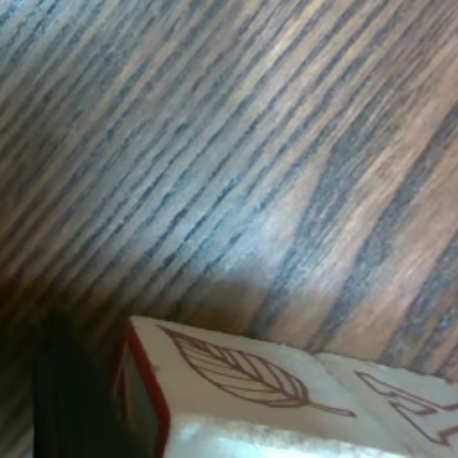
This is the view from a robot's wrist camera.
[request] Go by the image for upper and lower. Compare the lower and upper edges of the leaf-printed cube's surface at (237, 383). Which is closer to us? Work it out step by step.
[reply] Normal (right, down, forward): (0.25, -0.95, -0.20)
Result: The lower edge.
